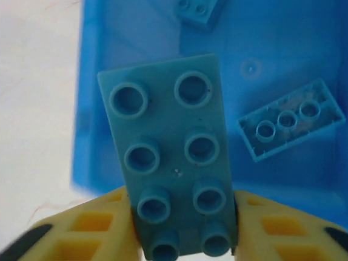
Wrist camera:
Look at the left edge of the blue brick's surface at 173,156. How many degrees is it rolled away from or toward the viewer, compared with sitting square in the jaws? 1 deg toward the viewer
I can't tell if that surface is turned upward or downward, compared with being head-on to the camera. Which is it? Downward
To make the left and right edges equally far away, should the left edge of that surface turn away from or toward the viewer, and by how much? Turn it 2 deg toward the viewer
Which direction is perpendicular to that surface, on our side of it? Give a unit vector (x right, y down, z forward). [-0.03, 0.30, -0.95]
